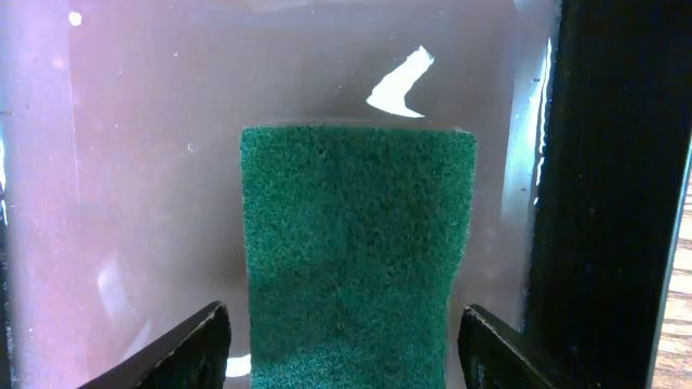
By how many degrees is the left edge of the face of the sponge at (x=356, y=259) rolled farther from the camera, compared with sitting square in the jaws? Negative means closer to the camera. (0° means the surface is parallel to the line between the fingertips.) 1
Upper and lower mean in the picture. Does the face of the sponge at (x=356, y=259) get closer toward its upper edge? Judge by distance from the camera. Yes.
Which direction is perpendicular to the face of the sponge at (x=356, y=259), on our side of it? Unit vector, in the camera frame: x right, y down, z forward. (-0.02, 0.12, -0.99)
